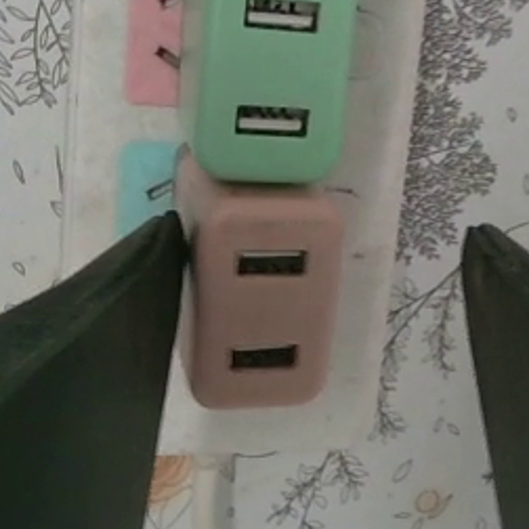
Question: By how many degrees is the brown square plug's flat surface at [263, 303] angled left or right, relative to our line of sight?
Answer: 9° right

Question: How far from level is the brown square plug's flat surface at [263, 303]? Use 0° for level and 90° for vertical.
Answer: 2°

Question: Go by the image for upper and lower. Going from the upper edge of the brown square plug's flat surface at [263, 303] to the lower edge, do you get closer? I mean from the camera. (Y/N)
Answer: N

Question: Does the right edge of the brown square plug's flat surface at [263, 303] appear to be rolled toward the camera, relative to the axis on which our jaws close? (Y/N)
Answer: N

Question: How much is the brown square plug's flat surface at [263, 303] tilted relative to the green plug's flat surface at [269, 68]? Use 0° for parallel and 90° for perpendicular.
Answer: 3°

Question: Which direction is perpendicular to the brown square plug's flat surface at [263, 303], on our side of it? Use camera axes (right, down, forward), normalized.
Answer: [0.15, 0.38, -0.91]

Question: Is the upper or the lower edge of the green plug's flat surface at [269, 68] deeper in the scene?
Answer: The lower edge

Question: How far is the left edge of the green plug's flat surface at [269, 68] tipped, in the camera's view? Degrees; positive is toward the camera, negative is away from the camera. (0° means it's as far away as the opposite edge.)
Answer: 6

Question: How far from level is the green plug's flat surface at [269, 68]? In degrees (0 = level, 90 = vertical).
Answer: 4°

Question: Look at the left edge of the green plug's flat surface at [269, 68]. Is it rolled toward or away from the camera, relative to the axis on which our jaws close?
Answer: Toward the camera

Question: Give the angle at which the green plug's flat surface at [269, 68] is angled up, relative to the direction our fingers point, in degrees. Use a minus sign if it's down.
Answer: 35

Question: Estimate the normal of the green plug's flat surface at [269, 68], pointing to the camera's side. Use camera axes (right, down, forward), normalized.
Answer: [0.09, 0.39, -0.91]

